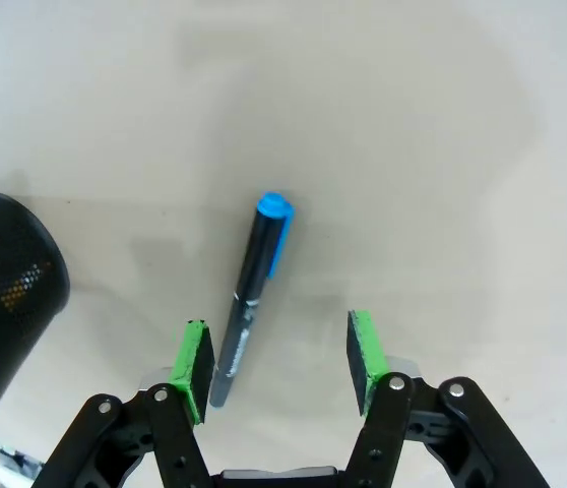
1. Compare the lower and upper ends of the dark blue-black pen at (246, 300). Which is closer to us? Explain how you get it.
Ends: lower (213, 406); upper (280, 194)
Axis, upper to lower (right, down, forward): [-0.29, 0.81, 0.51]
Result: the upper end
